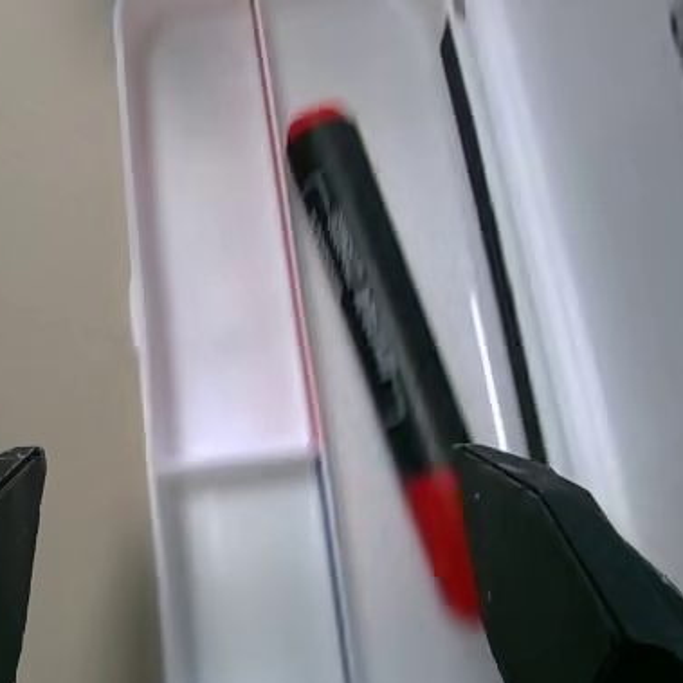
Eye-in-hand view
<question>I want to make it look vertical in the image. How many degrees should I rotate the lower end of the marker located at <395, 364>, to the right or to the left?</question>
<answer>turn it 17° to the left</answer>
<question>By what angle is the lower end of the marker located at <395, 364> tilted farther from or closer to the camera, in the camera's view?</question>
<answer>17° closer to the camera</answer>
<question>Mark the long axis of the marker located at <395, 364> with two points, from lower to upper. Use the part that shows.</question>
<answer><473, 619> and <315, 109></answer>
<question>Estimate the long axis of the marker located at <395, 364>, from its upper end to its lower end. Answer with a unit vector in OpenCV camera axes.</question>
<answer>[0.27, 0.91, -0.30]</answer>
